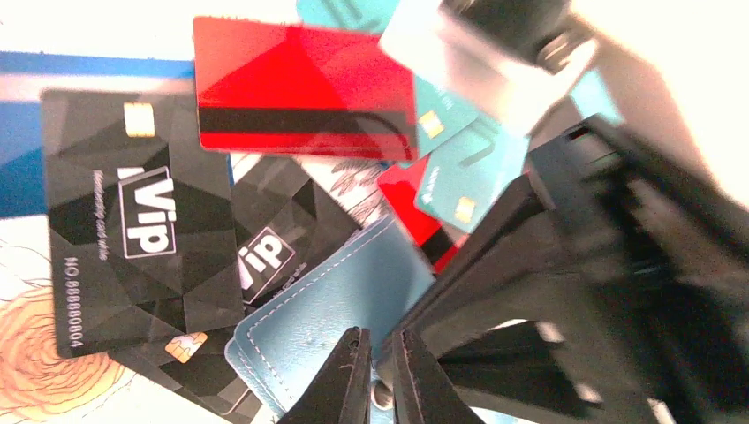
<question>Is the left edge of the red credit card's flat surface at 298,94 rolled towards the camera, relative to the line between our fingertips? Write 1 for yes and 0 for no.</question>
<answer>1</answer>
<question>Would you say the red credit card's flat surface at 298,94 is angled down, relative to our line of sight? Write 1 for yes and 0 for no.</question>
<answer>0</answer>
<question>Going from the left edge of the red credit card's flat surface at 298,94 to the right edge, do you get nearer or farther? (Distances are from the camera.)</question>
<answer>farther</answer>
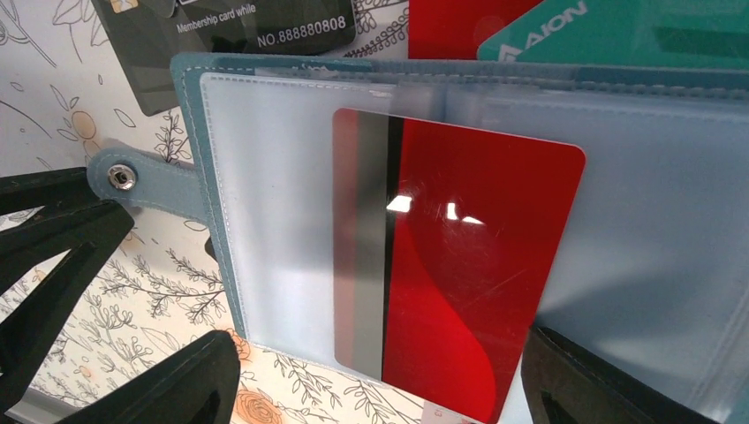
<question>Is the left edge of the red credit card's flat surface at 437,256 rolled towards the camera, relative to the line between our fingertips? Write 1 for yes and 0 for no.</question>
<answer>0</answer>
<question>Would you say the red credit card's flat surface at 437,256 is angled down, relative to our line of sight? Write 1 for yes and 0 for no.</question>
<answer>1</answer>
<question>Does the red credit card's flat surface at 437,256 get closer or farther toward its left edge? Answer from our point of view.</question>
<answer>farther</answer>
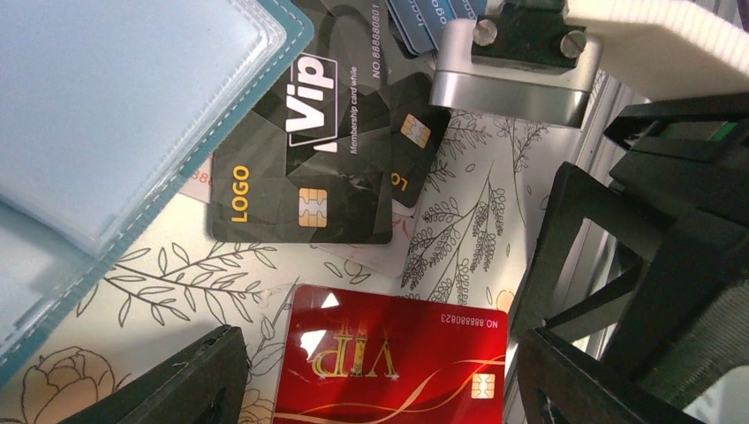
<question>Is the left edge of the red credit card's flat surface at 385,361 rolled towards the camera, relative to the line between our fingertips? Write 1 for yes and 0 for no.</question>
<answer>1</answer>
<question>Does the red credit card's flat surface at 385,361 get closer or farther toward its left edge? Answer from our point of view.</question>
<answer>closer</answer>
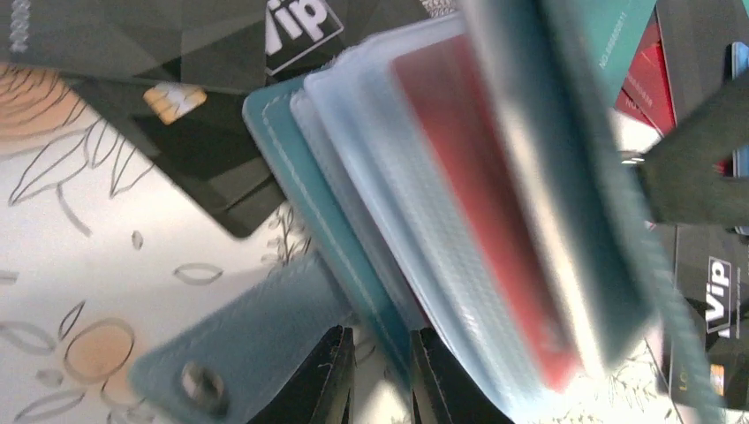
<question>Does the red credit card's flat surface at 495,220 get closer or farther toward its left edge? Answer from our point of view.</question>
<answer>closer</answer>
